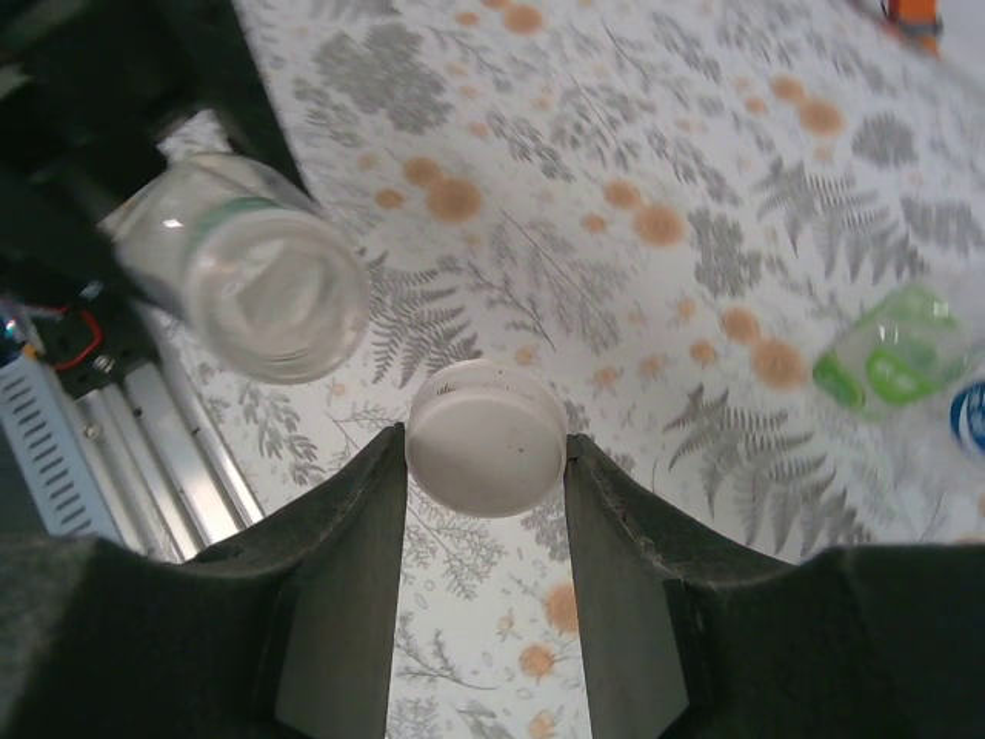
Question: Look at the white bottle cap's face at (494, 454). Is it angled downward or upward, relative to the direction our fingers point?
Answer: upward

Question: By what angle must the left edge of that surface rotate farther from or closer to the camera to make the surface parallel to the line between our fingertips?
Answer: turn it 2° closer to the camera

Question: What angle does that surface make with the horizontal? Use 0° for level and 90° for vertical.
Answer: 46°

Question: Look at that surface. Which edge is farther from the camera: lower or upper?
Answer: the lower edge

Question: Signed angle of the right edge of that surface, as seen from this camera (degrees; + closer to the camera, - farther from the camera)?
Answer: 3

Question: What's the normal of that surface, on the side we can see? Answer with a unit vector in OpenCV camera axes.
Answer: (-0.05, 0.42, -0.91)

